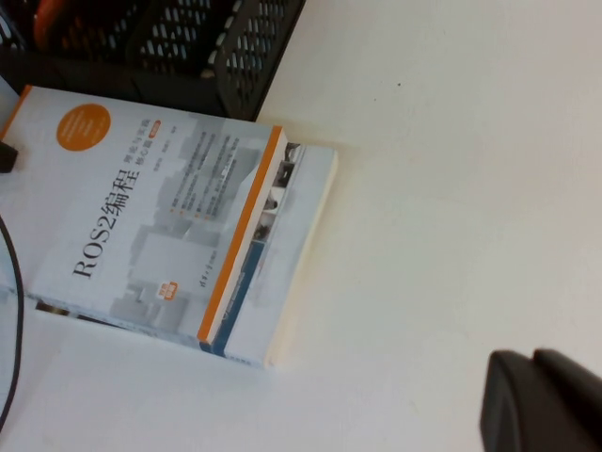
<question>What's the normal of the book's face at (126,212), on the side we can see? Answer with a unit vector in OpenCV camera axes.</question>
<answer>[-0.14, -0.39, -0.91]</answer>
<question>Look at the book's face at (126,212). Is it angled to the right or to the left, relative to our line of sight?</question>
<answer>to the left</answer>
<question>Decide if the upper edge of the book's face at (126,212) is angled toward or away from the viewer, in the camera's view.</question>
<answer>away from the viewer</answer>
